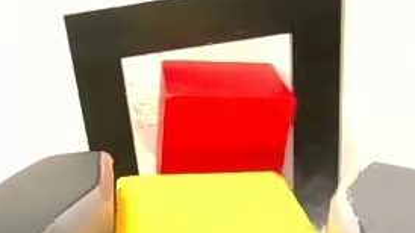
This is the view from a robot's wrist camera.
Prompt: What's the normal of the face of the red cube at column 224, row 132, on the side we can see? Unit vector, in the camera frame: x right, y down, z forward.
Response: [0.10, 0.33, -0.94]

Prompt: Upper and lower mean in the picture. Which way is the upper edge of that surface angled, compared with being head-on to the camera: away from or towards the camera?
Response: towards the camera

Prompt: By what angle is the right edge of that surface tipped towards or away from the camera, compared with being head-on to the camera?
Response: 8 degrees away from the camera

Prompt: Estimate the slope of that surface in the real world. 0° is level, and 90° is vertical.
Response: 1 degree

